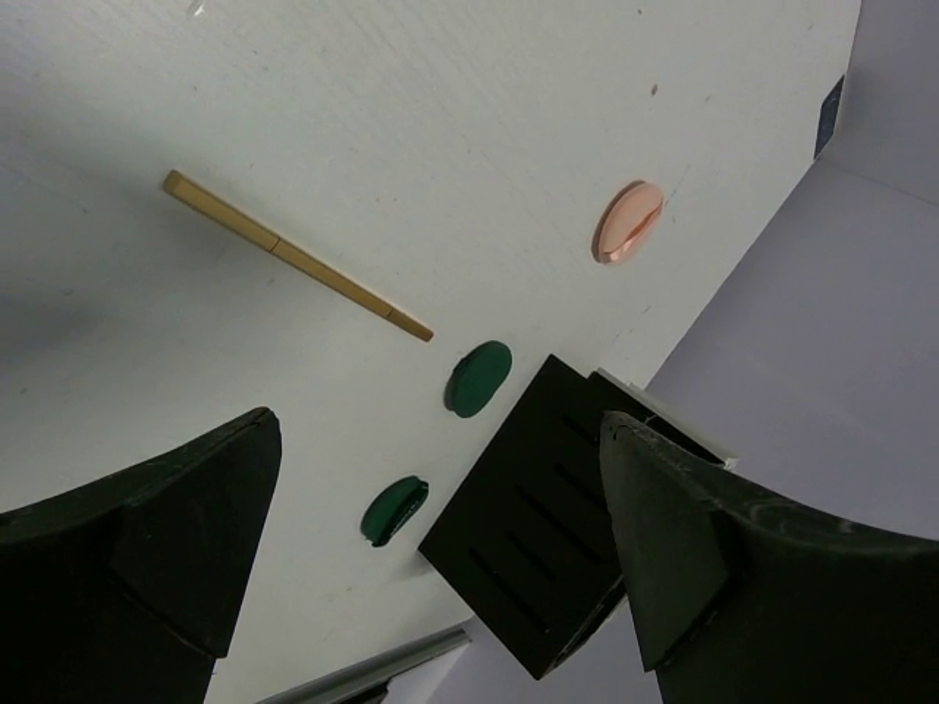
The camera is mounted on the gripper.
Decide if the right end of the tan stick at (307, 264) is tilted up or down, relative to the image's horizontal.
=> Down.
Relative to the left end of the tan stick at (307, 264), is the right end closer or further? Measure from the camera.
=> Further.
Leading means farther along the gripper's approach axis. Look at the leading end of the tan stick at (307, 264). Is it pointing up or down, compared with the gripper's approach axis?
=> Down.
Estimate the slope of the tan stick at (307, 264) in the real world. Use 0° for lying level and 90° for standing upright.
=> 1 degree.
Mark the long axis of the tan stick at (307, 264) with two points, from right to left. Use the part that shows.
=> (431, 337) and (165, 179)
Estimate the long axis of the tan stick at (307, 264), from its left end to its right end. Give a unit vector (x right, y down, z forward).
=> x=0.41, y=0.26, z=0.88
